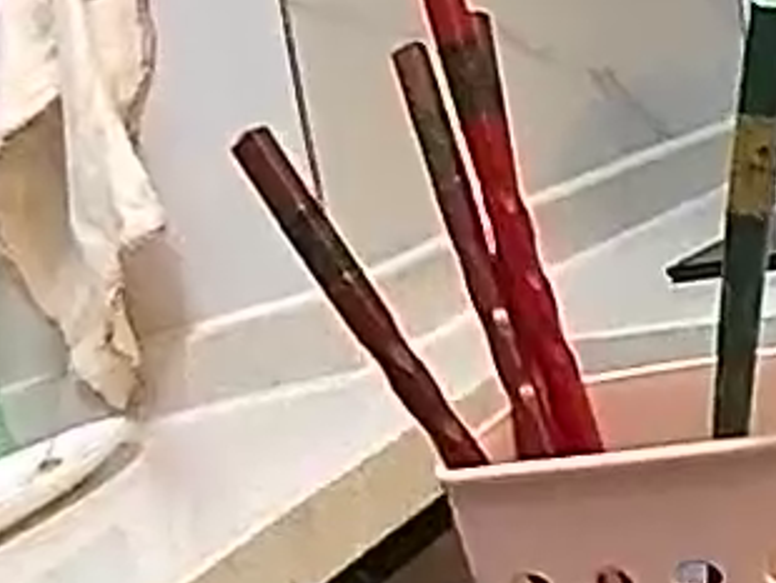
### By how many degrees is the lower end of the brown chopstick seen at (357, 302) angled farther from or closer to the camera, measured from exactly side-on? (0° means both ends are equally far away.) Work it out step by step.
Ends: lower (474, 473); upper (245, 131)
Axis, upper to lower (right, down, forward): (0.57, 0.82, 0.04)
Result: farther from the camera by 2 degrees

